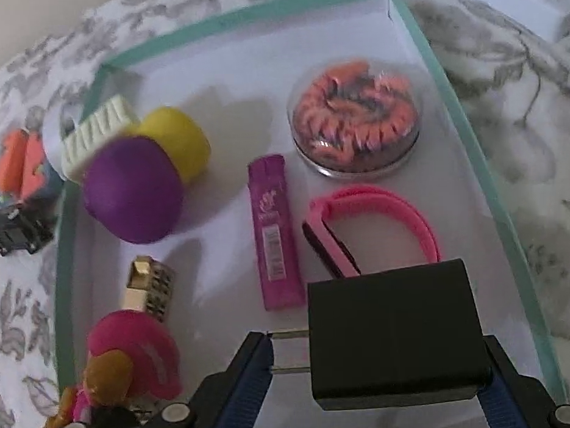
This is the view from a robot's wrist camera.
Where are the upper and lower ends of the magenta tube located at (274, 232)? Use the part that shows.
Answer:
(265, 155) and (285, 308)
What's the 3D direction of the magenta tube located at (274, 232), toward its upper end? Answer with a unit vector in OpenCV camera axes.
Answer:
[-0.13, -0.89, 0.45]
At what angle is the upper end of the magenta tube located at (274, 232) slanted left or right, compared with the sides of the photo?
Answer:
7 deg left
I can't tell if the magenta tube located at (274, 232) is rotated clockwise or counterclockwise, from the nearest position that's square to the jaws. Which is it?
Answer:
Counterclockwise
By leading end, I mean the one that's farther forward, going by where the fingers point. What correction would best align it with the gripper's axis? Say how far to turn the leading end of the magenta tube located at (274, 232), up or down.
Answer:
Turn it 54 deg down
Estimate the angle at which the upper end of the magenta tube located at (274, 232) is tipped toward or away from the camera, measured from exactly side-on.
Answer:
25 deg away
